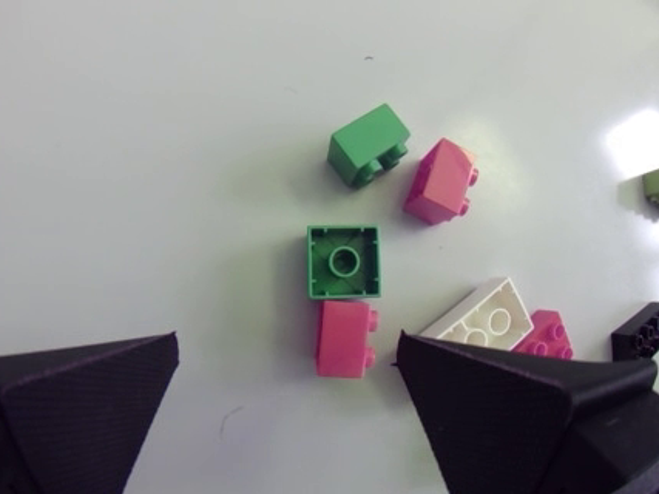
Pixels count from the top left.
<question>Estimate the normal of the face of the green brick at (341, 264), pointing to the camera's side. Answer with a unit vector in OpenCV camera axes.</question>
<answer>[0.01, -0.23, -0.97]</answer>
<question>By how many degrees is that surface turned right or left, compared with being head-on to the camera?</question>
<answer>Right by 3 deg.</answer>
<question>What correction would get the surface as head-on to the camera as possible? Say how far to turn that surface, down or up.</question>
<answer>Turn it down by 10 deg.</answer>
